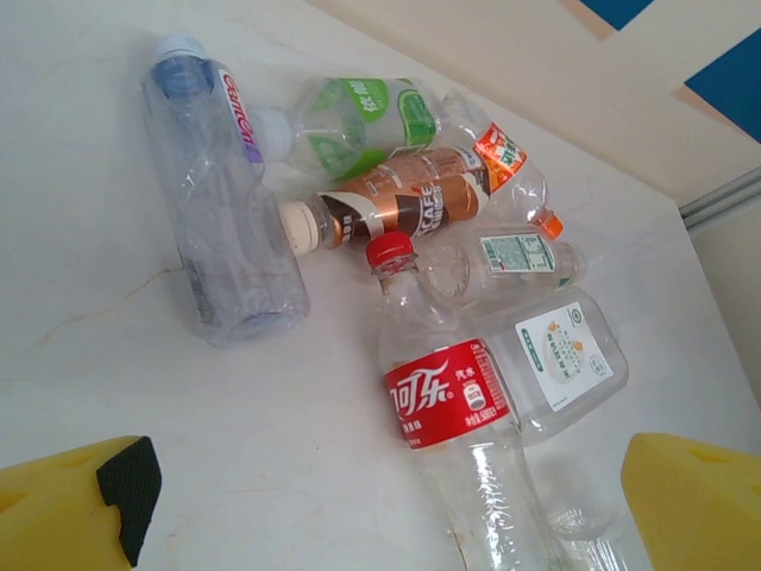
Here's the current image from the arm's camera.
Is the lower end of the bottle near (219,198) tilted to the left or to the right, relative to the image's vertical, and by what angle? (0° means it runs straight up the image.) right by 18°
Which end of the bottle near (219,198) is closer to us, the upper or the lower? lower
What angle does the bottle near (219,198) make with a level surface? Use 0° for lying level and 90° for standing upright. 2°
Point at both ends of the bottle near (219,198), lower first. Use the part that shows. (264,337) and (167,36)
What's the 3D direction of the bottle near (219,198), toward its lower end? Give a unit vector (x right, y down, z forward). x=0.35, y=0.92, z=-0.19
